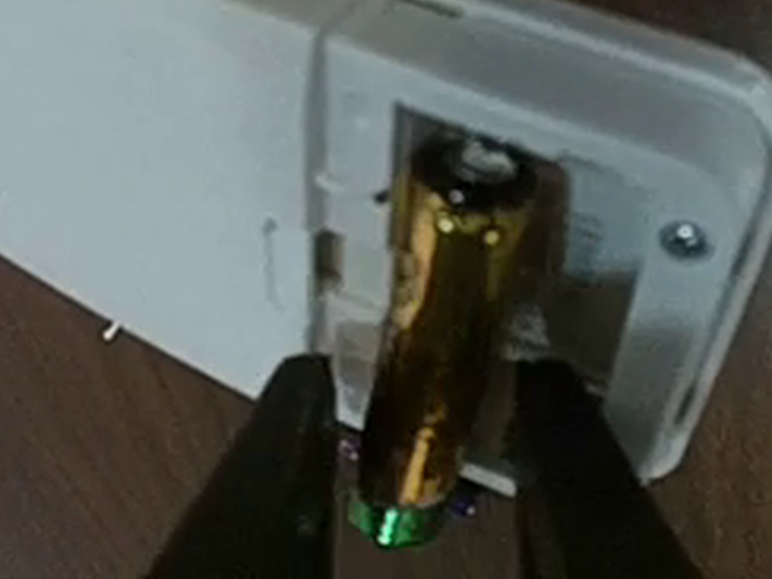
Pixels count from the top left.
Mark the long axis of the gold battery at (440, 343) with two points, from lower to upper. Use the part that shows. (397, 548) and (480, 138)
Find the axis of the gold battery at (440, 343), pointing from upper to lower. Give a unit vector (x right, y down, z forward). (-0.12, 0.76, 0.63)
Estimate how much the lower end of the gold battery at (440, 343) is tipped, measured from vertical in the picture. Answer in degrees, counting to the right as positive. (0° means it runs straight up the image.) -11
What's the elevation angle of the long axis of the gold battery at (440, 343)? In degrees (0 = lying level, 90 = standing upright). 5°
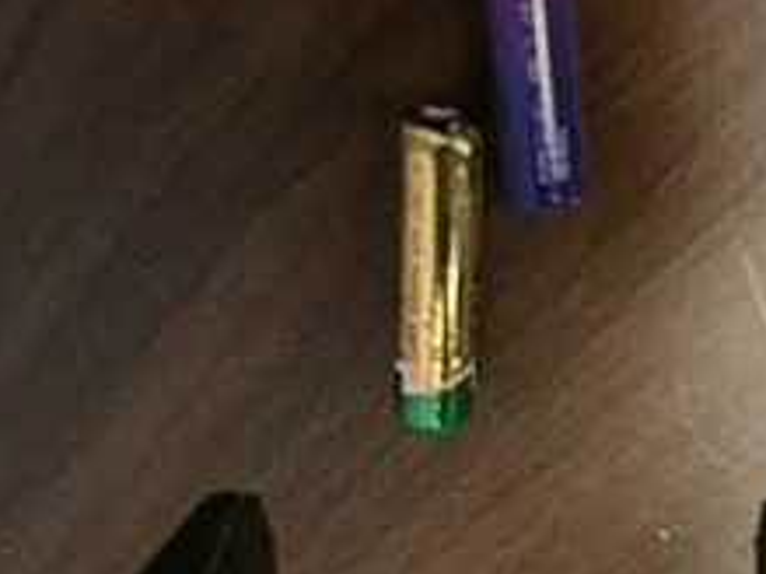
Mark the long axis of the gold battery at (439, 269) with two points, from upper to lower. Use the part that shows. (445, 106) and (434, 432)
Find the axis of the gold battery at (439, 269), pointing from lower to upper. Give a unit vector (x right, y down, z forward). (0.02, -0.91, -0.42)
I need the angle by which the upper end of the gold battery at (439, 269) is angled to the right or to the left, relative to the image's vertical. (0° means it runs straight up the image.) To the right by 2°
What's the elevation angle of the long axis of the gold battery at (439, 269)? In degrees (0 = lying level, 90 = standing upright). 0°
